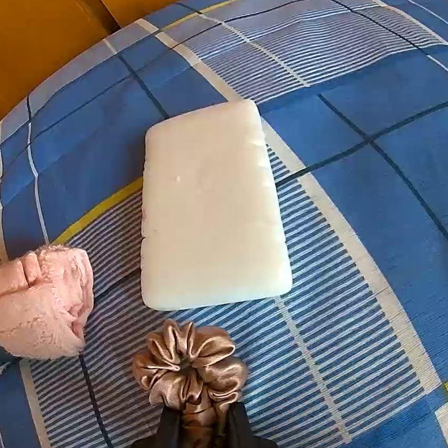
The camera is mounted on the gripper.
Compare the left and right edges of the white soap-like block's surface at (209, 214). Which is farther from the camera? Left.
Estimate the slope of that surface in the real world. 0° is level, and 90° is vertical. 5°.
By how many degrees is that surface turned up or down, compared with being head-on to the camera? 27° up.
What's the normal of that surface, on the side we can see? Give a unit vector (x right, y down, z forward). [-0.19, -0.42, -0.89]
